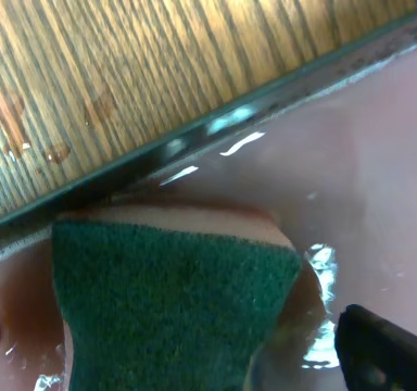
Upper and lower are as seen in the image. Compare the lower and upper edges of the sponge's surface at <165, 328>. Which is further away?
the lower edge

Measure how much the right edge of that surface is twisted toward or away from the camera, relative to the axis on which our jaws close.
toward the camera by 5 degrees

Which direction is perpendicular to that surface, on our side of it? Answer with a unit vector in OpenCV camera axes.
(0.03, 0.21, -0.98)

